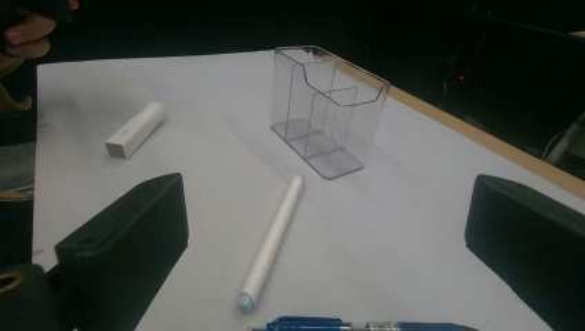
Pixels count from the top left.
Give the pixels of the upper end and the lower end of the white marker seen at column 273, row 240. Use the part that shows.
column 300, row 175 and column 242, row 312

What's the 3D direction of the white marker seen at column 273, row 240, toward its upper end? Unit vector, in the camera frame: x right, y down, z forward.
[0.27, -0.55, 0.79]

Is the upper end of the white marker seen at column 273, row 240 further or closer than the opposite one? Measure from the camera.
further

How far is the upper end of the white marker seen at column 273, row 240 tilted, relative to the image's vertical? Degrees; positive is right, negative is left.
23

